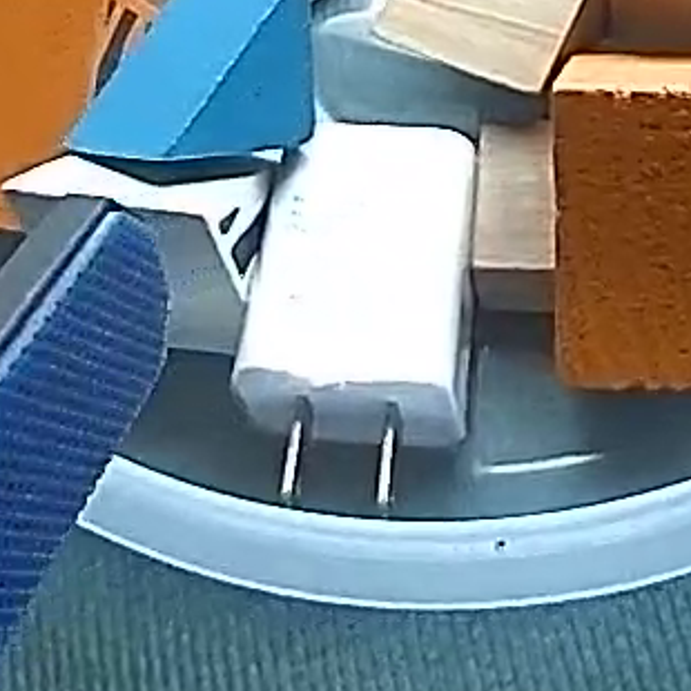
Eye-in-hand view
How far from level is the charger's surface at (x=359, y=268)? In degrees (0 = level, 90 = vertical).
5 deg

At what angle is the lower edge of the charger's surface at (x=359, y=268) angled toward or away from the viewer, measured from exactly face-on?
31 deg toward

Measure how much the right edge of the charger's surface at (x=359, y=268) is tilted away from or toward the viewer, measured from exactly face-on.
5 deg toward

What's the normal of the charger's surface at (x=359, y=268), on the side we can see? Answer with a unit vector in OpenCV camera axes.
x=-0.08, y=-0.46, z=-0.88

